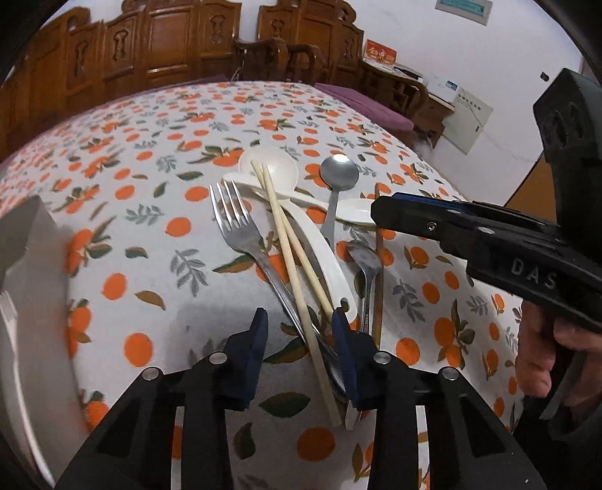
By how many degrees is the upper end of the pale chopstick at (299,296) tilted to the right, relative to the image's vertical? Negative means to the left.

-16

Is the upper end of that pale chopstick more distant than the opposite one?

Yep

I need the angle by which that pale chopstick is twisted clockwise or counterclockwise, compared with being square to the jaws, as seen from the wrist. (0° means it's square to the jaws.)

19° CCW

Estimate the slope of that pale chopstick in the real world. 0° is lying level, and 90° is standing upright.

9°

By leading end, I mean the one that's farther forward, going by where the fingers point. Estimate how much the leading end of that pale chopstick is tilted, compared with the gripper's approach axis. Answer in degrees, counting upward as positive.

51

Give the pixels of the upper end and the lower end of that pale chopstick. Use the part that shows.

(263,164) and (337,426)

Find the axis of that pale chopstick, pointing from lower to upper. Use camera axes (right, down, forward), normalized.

x=-0.26, y=-0.86, z=0.43

